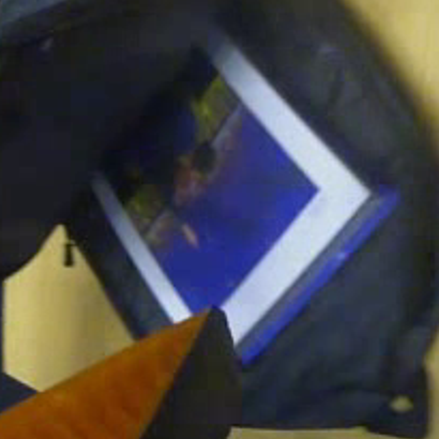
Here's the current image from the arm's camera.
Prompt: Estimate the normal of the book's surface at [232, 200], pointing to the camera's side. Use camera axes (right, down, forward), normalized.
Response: (-0.71, 0.04, -0.70)

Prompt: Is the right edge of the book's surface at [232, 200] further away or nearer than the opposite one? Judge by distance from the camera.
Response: Nearer

